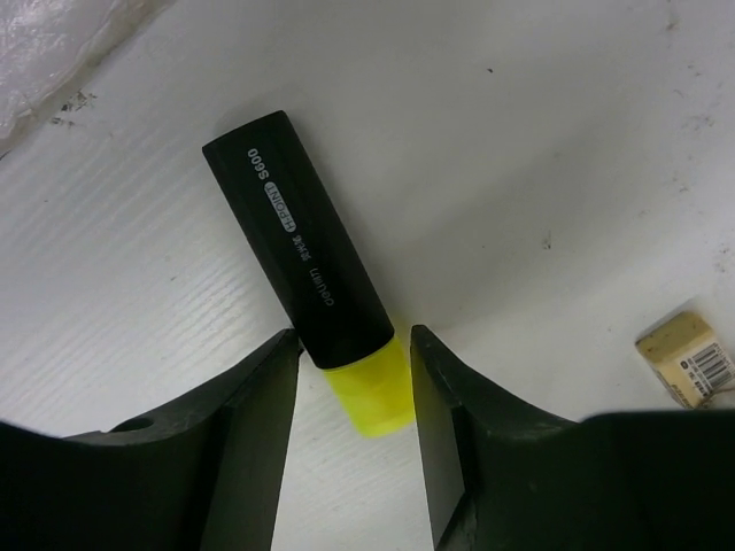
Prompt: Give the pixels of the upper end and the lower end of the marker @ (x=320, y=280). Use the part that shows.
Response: (x=243, y=126) and (x=395, y=429)

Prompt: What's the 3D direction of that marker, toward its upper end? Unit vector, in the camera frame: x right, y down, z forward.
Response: x=-0.39, y=-0.86, z=-0.34

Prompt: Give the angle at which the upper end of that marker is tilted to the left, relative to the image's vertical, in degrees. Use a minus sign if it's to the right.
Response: 27

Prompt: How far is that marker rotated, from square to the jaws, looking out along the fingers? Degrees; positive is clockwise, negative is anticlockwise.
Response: -25

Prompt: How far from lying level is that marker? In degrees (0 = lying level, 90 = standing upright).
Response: 5 degrees

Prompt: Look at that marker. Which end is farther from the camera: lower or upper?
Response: The lower end

